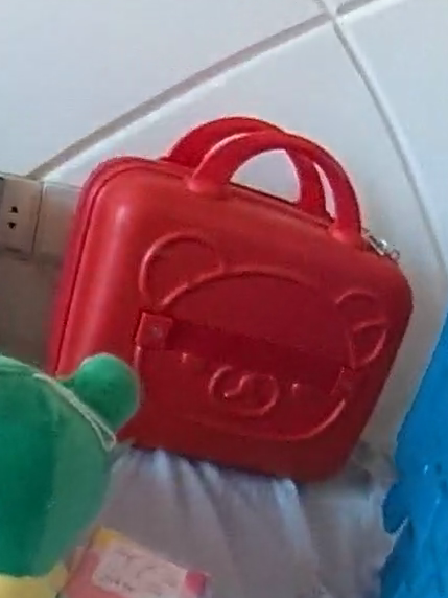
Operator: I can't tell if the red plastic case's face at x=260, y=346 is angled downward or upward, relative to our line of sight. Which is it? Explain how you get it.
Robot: Normal (right, down, forward): [0.27, 0.37, -0.89]
Result: Down
